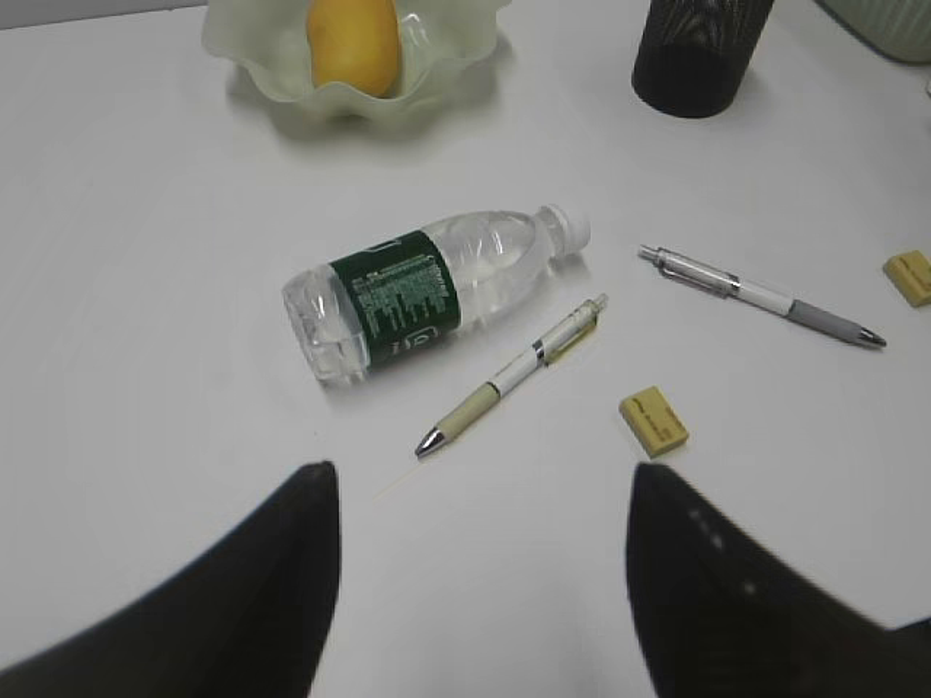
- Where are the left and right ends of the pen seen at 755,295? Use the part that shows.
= 639,251 and 885,345
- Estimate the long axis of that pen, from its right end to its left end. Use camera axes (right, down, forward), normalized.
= x=-0.89, y=-0.40, z=0.24
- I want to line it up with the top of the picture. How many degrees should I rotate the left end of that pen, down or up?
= turn it 21 degrees down
